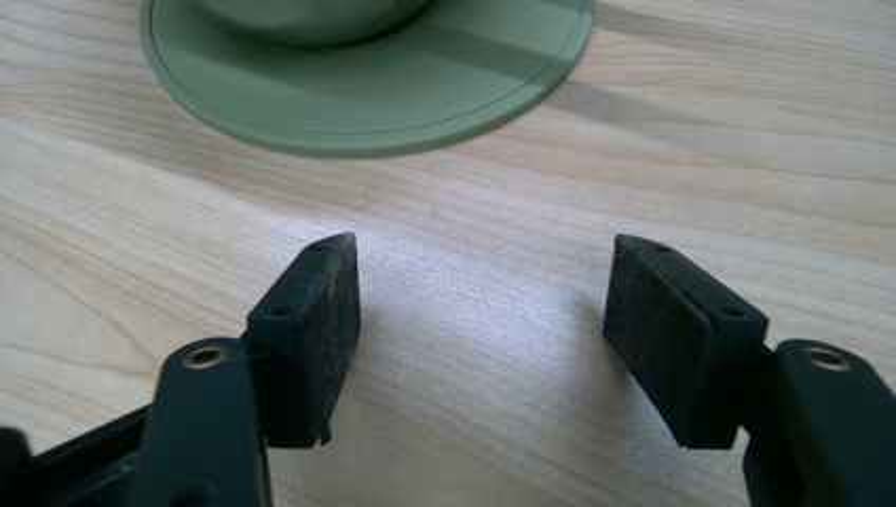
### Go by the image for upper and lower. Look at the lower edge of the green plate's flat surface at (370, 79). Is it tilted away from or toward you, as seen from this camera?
toward

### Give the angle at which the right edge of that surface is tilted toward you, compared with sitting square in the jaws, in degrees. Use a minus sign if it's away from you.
1

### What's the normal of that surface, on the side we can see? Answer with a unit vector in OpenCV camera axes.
x=0.00, y=-0.48, z=-0.88

